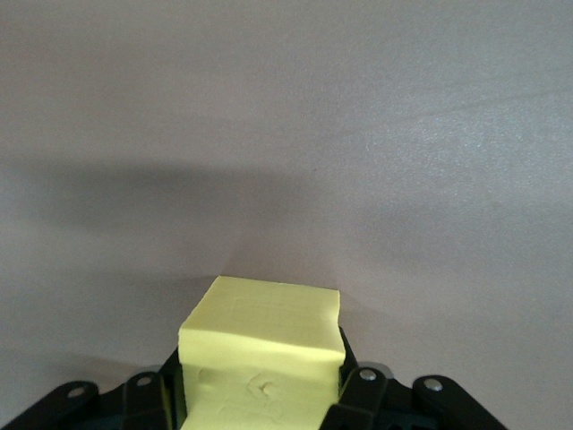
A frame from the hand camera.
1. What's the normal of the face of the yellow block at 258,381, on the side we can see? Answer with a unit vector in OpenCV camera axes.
x=-0.05, y=0.10, z=-0.99
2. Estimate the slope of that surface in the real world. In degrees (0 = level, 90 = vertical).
2°
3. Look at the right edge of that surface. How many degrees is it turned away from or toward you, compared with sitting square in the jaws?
Toward me by 3°
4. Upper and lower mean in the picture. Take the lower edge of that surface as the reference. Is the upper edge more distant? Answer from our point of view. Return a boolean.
False
